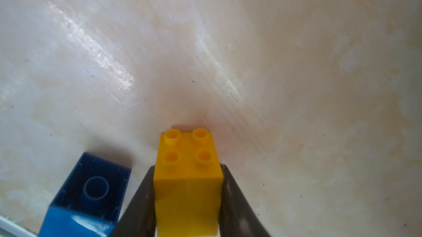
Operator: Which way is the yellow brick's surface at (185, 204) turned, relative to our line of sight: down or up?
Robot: Down
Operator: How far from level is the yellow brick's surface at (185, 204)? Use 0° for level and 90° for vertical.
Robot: 6 deg
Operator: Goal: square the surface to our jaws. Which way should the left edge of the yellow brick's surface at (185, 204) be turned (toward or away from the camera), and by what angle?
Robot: Turn it away from the camera by 3 deg
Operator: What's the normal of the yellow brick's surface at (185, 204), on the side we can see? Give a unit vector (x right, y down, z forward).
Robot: (0.19, 0.44, -0.88)
